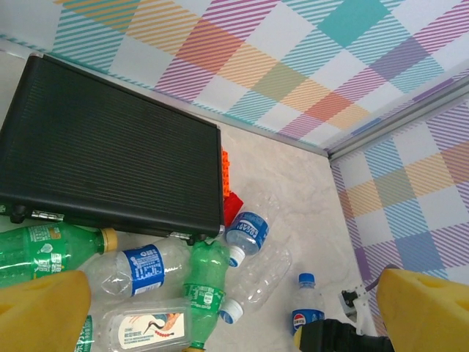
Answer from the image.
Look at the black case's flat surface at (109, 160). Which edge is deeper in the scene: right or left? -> Right.
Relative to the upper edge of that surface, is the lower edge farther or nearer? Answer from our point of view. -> Nearer.
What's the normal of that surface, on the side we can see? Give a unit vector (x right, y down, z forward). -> [0.61, -0.38, -0.69]
